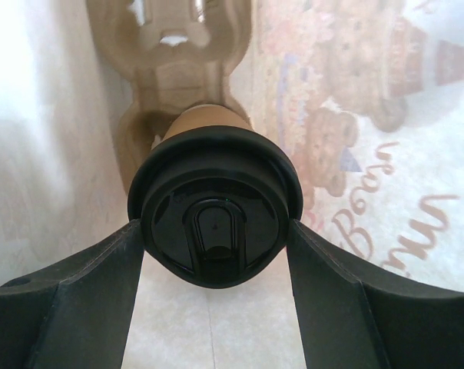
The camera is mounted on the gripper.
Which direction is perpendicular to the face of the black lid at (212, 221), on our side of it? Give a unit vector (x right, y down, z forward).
(0.05, 0.45, -0.89)

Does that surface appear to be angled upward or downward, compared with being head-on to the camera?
downward

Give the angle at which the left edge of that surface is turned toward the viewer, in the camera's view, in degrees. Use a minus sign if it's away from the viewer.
0

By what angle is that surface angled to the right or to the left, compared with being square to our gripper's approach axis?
to the right by 1 degree

